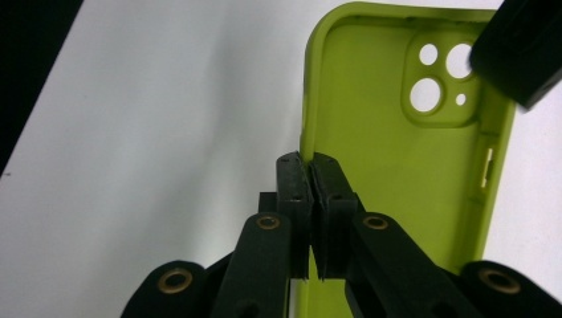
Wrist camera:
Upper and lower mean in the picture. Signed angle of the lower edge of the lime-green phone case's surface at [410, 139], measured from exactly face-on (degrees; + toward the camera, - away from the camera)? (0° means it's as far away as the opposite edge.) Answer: -11
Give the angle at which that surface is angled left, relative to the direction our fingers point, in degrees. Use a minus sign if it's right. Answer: 5
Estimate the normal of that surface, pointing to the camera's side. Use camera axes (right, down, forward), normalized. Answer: (-0.08, 0.24, -0.97)
